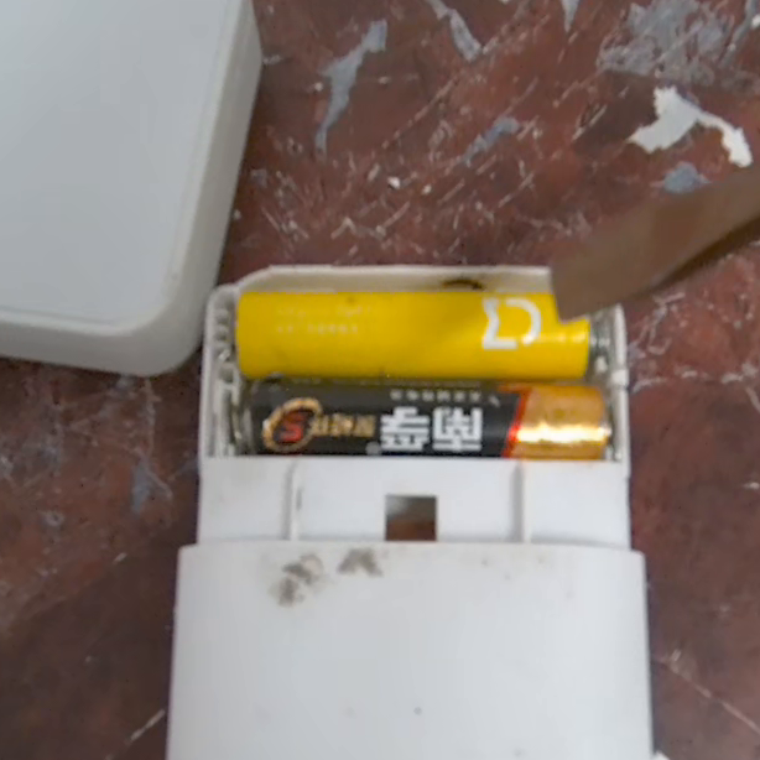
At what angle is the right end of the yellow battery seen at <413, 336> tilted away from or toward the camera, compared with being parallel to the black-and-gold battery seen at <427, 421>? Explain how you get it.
Ends: right <591, 334>; left <236, 339>
Axis, left to right (right, down, forward): x=1.00, y=-0.01, z=-0.09
Other ends: right <612, 424>; left <243, 418>
Other axis, left to right: x=1.00, y=0.01, z=-0.07
Result: 1° toward
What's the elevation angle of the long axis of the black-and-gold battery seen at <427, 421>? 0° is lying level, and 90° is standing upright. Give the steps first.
Ends: left <243, 418>; right <612, 424>
Axis, right to left (right, down, forward): x=-1.00, y=-0.01, z=0.07
Up: x=-0.05, y=-0.38, z=-0.92
Result: 1°
